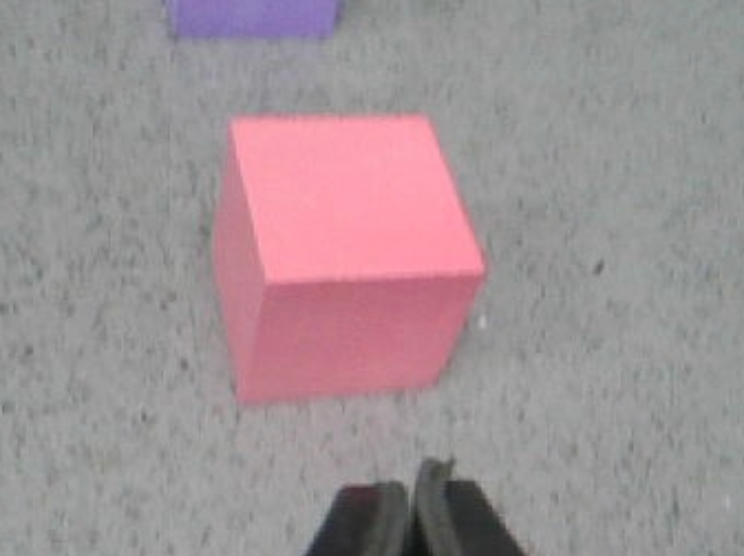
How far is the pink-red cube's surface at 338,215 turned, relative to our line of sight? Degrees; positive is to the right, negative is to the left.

13

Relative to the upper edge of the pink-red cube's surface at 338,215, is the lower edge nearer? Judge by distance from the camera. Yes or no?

yes

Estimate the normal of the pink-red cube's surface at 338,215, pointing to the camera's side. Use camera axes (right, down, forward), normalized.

(0.19, -0.63, -0.76)

